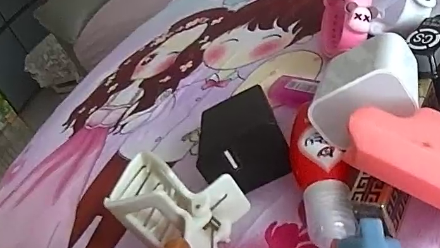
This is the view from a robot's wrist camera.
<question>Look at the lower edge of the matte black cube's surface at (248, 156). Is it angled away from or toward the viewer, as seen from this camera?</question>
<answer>Away from the viewer</answer>
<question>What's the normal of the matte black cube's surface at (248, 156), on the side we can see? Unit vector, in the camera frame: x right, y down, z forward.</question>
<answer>x=-0.02, y=0.42, z=-0.91</answer>
